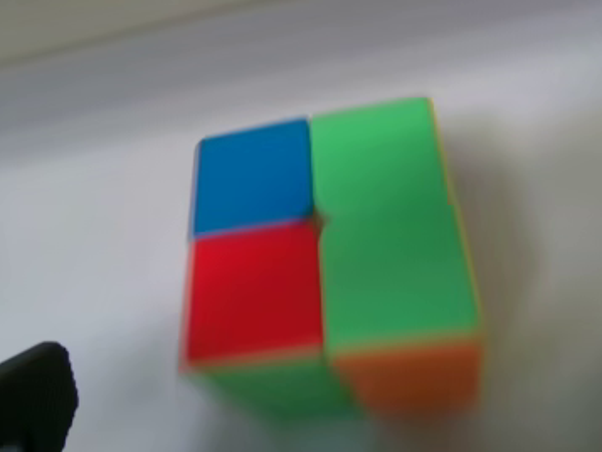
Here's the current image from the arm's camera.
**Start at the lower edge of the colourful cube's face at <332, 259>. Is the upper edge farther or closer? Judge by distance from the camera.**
Farther.

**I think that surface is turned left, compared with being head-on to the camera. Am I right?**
Yes.

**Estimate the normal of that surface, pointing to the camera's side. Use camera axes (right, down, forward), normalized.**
x=-0.25, y=-0.51, z=-0.83

